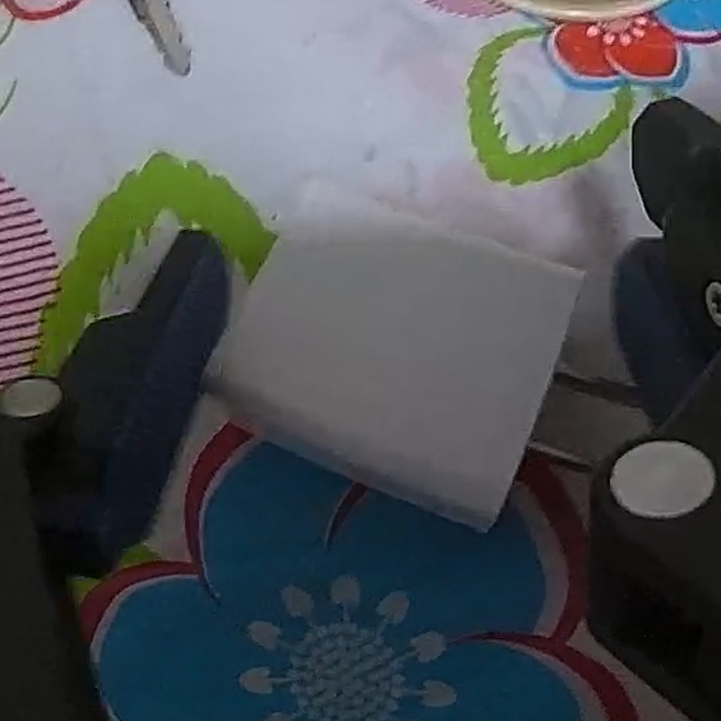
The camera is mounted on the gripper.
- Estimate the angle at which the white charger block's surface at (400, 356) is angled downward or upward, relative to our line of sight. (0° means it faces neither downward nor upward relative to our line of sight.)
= Up by 17 deg
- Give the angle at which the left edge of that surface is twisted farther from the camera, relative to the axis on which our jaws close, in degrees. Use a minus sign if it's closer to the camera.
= 2
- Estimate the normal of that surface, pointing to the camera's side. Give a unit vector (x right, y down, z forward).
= [-0.09, -0.28, -0.96]
